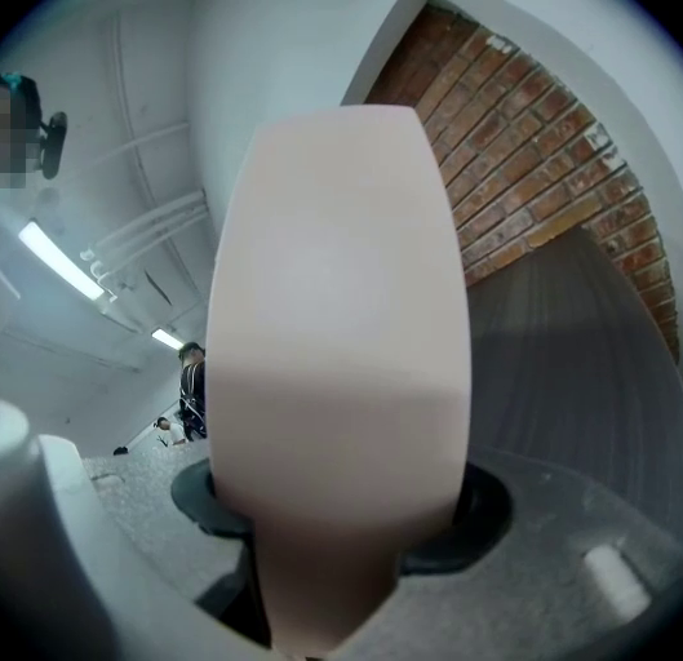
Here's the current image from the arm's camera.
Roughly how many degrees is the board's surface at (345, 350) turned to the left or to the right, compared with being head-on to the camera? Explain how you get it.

Normal (right, down, forward): [0.03, -0.09, -1.00]
Result: 3 degrees to the right

